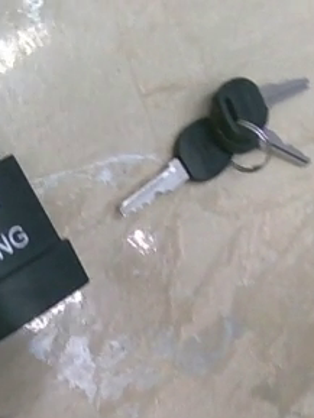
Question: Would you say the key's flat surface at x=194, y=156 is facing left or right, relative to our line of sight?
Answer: right

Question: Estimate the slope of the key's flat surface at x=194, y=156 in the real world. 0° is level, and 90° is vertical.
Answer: 6°

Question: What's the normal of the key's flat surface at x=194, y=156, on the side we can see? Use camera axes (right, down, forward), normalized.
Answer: x=0.36, y=-0.05, z=-0.93

